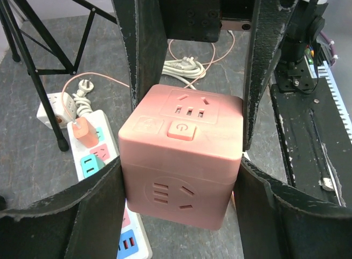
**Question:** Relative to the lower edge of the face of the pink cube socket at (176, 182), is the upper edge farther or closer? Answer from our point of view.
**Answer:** closer

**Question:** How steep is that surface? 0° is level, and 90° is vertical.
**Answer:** 63 degrees

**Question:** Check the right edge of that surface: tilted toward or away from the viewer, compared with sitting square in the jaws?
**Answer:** toward the viewer

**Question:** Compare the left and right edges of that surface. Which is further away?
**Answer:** the left edge

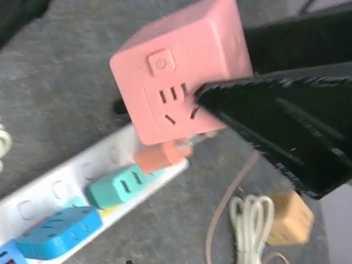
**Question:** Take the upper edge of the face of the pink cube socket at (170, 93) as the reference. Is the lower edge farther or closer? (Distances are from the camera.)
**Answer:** farther

